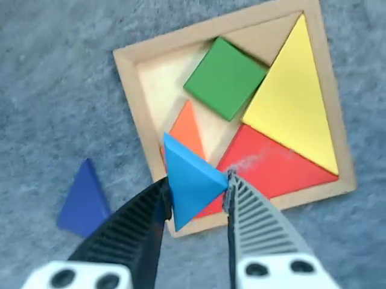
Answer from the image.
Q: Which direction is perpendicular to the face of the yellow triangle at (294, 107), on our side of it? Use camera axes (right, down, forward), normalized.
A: [-0.01, 0.11, -0.99]
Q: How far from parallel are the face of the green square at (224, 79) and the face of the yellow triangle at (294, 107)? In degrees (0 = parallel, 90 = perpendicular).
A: 3°.
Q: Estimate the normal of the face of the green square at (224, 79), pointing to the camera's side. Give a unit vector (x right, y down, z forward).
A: [-0.06, 0.13, -0.99]
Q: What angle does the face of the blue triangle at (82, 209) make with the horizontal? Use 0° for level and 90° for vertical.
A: 4°.
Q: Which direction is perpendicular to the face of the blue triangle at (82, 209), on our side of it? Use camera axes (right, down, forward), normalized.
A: [-0.06, 0.05, -1.00]
